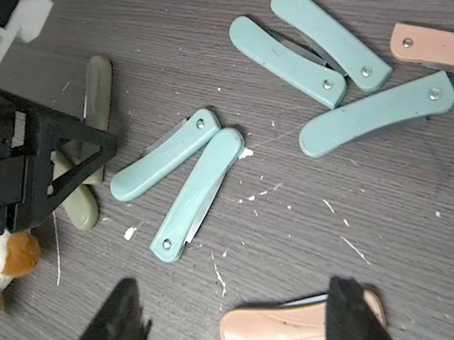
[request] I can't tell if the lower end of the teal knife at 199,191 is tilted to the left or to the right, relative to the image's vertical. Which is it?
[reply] Left.
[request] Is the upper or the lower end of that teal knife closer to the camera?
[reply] The upper end.
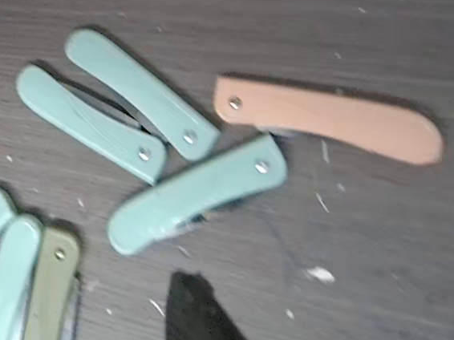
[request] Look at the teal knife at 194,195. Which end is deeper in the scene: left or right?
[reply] The left end.
